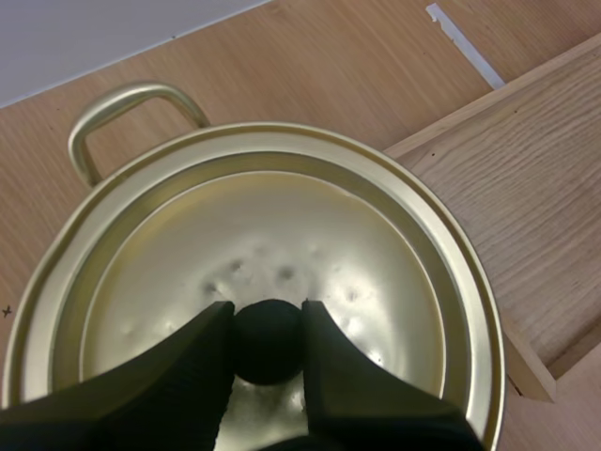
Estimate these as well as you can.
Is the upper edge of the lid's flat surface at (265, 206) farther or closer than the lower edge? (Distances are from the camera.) Farther.
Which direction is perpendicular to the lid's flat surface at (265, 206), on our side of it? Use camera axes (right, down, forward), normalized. (0.10, -0.30, -0.95)
